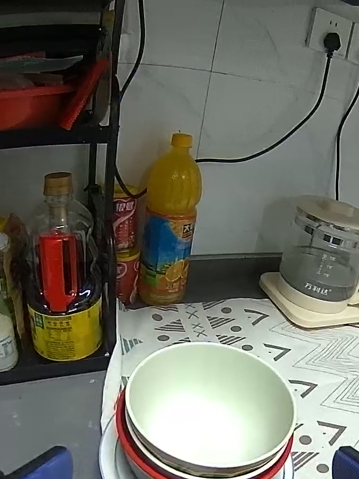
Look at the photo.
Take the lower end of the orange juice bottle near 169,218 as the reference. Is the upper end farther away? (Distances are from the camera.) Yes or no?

no

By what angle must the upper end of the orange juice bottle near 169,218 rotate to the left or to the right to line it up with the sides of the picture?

turn it left by 6°

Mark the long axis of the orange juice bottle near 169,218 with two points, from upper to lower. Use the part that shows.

179,132 and 161,305

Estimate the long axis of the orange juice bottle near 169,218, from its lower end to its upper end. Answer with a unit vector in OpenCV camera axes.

(0.10, -0.94, -0.32)

